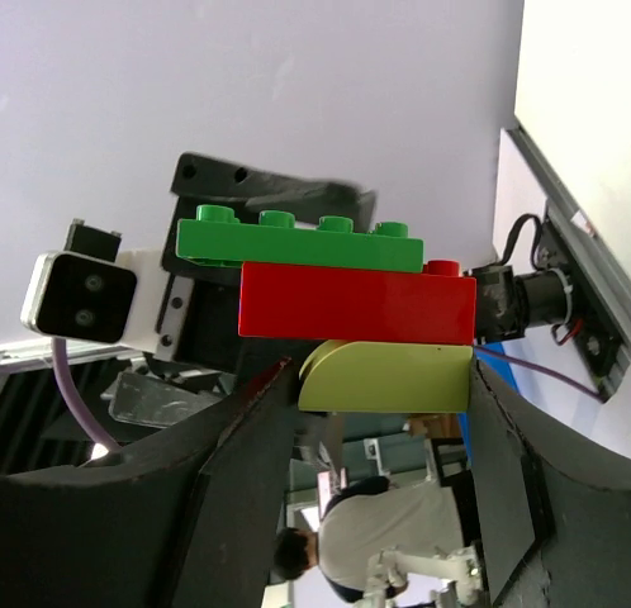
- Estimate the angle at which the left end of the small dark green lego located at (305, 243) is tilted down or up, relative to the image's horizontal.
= up by 3°
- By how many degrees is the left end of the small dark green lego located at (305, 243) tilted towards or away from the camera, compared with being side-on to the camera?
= 0°
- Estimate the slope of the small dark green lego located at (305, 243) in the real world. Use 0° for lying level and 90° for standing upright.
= 77°
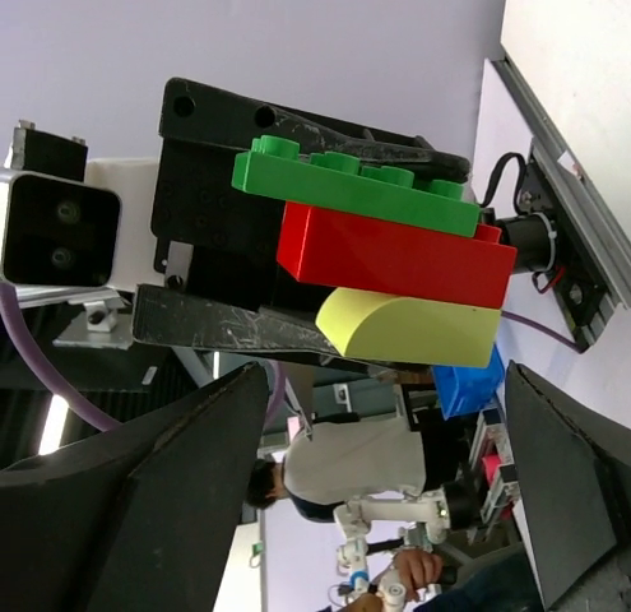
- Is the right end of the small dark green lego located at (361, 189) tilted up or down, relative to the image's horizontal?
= down
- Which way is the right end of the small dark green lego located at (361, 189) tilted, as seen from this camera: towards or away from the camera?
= away
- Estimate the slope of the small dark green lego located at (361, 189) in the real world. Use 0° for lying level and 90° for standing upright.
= 67°
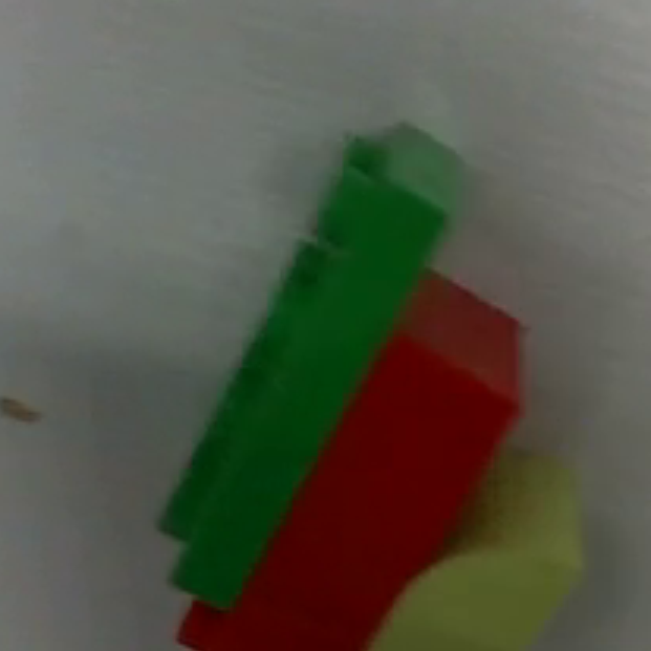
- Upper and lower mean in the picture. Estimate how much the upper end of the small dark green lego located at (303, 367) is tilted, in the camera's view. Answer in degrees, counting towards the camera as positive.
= 24
